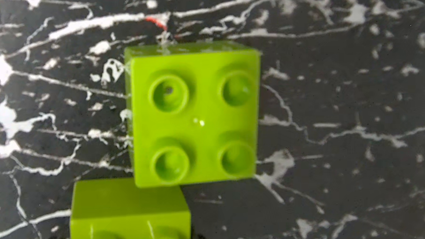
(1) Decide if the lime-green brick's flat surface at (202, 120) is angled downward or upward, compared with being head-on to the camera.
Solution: Downward.
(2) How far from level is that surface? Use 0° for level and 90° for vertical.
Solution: 4 degrees.
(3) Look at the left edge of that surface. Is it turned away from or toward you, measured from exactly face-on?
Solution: Toward me.
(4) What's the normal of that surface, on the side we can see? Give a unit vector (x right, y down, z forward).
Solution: [0.32, 0.28, -0.91]
